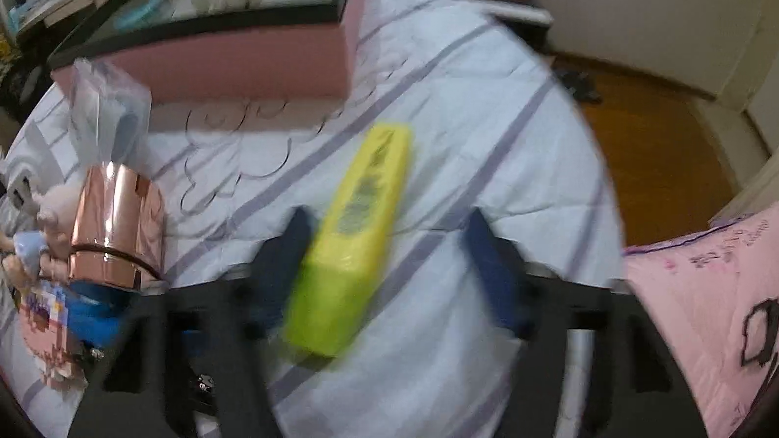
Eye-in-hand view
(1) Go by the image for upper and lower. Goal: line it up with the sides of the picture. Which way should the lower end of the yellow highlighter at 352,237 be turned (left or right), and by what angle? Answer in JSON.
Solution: {"turn": "right", "degrees": 19}
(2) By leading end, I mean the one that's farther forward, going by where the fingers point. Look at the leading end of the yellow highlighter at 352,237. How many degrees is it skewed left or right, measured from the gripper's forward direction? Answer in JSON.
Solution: {"direction": "right", "degrees": 17}
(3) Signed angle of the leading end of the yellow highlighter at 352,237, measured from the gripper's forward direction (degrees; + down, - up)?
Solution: -33
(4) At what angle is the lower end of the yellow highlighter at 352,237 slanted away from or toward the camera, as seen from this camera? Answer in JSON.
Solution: {"direction": "toward", "degrees": 25}
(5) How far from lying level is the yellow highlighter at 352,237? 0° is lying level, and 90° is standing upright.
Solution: 1°
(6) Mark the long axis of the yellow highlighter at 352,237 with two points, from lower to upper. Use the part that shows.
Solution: 311,352 and 392,121
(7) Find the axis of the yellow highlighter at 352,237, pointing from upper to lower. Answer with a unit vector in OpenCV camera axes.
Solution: (-0.25, 0.86, -0.44)
